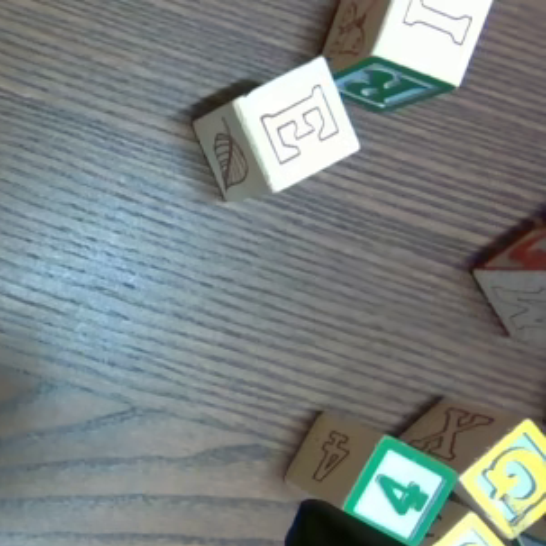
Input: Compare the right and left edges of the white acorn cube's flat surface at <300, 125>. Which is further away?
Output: right
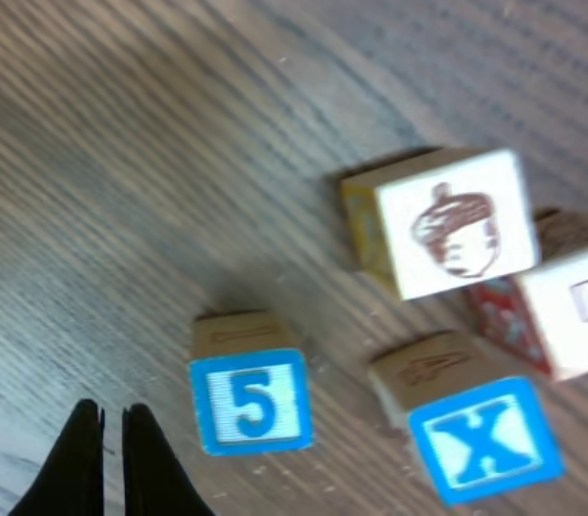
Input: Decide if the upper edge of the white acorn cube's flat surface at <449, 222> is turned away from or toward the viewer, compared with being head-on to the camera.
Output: toward
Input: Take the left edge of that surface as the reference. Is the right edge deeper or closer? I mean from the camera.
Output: deeper
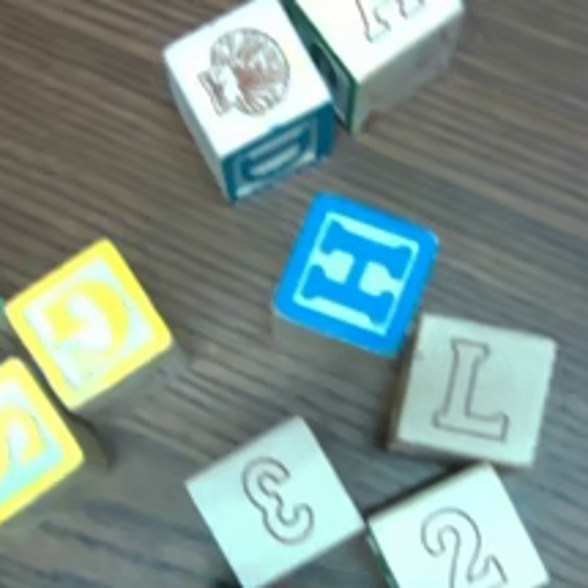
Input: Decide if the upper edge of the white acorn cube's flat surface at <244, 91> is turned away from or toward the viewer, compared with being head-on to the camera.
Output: away
